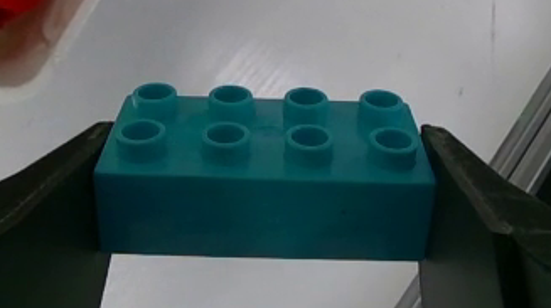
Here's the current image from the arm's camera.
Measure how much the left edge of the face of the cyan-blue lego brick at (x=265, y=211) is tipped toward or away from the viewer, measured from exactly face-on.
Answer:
away from the viewer by 1 degree
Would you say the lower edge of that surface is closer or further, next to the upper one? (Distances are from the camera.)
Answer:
further
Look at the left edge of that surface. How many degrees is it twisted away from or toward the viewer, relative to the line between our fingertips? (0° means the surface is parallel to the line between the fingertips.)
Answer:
toward the viewer by 1 degree
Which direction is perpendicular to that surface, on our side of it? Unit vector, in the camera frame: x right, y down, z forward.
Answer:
(-0.01, 0.50, -0.87)
